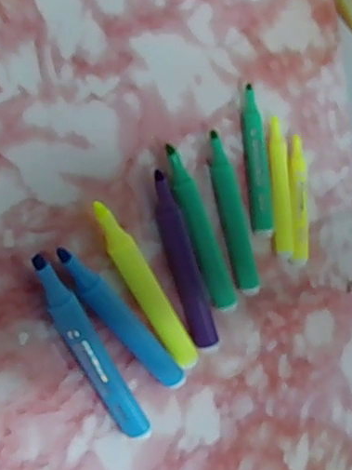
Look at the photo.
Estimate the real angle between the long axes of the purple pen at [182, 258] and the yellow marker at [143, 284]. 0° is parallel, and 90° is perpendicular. 17 degrees
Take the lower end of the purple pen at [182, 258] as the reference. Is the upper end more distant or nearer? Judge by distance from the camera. Nearer
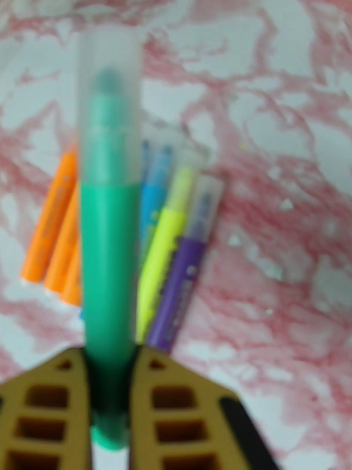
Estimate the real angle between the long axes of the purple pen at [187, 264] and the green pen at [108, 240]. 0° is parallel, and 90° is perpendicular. 20 degrees
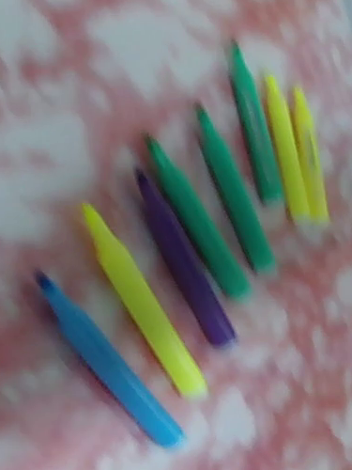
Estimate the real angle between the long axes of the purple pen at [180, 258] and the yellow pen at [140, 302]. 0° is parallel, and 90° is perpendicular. 5 degrees
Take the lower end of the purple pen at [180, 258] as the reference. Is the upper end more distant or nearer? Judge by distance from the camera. Nearer
